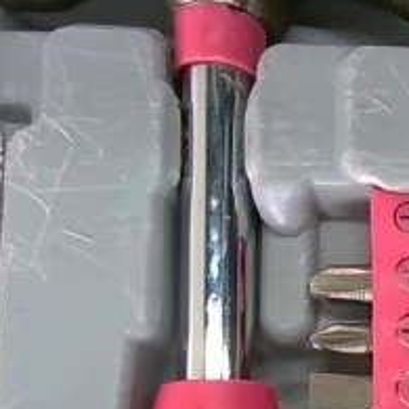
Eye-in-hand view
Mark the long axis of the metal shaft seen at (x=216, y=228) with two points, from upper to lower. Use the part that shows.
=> (x=214, y=64) and (x=218, y=379)
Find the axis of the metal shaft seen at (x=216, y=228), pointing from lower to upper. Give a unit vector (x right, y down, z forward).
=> [0.03, -0.92, 0.38]
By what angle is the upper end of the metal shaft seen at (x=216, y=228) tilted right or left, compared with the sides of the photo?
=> left by 1°
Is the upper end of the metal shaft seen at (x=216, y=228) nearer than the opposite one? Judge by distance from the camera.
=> no
